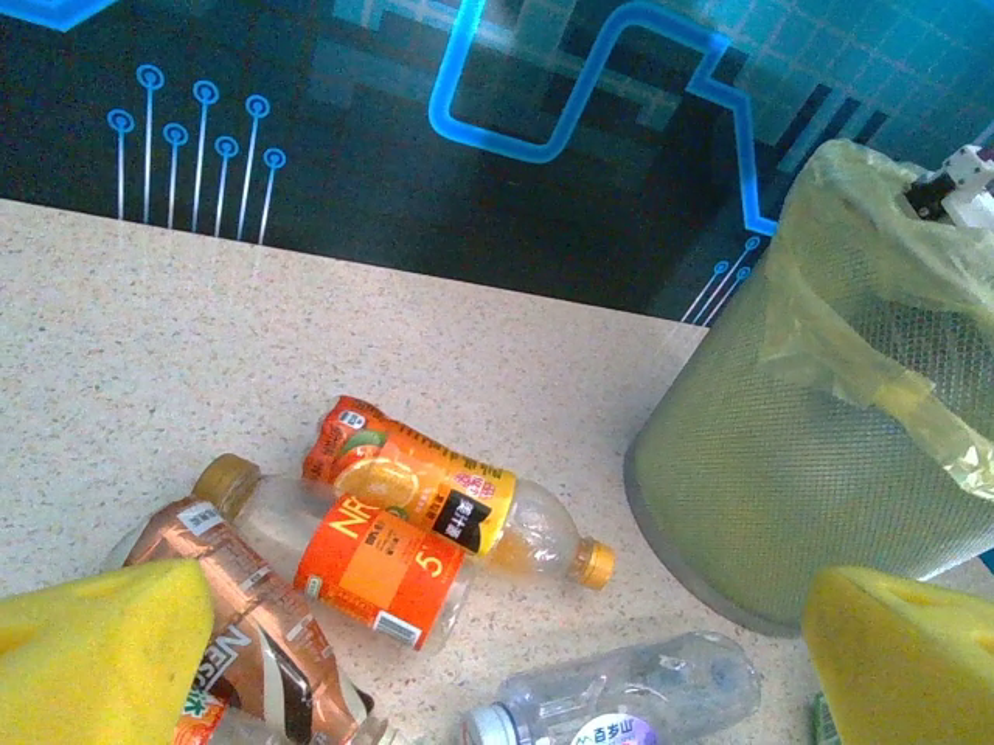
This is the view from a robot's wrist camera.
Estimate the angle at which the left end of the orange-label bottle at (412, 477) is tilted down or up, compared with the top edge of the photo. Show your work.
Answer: Ends: left (318, 431); right (506, 523)
Result: up by 26 degrees
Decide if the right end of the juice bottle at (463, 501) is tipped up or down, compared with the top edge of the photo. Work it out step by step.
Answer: Ends: right (612, 573); left (318, 430)
Result: down
